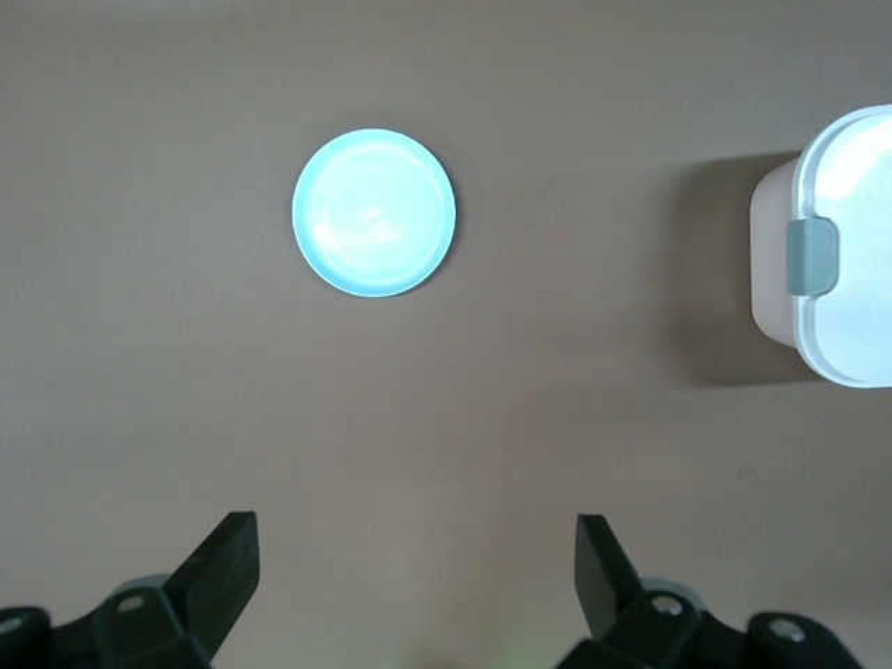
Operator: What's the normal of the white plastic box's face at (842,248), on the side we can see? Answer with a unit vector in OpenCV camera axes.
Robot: x=0.00, y=0.12, z=-0.99
